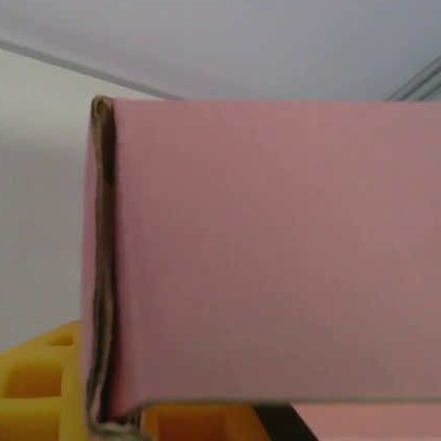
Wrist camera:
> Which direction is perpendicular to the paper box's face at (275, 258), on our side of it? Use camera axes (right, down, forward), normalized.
[0.32, -0.36, -0.88]
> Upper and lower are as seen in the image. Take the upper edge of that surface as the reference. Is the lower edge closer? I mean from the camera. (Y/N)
Y
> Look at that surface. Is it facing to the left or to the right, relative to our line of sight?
To the right.
